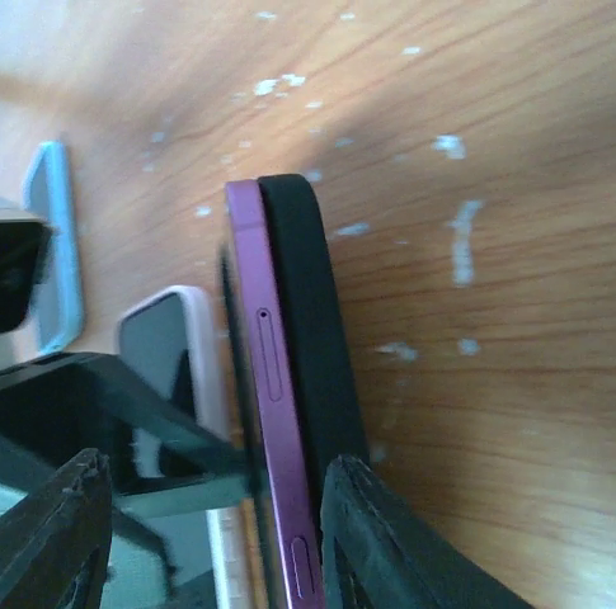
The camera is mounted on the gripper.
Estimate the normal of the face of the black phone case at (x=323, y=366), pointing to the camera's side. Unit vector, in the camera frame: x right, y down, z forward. (0.37, -0.26, -0.89)
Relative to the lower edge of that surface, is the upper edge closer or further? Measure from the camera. further
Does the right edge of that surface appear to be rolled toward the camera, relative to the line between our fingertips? no
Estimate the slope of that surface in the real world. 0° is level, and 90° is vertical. 68 degrees
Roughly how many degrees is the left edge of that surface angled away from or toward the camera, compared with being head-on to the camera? 24 degrees toward the camera
